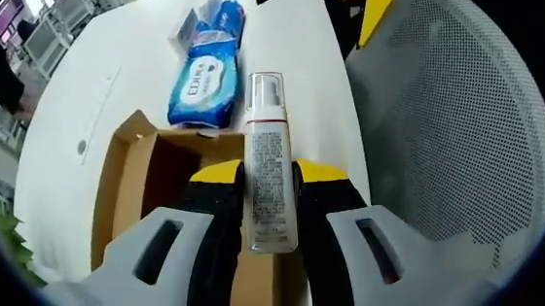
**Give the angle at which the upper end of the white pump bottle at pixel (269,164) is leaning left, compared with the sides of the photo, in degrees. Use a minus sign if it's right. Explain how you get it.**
Ends: upper (264,72); lower (274,254)
Result: 3

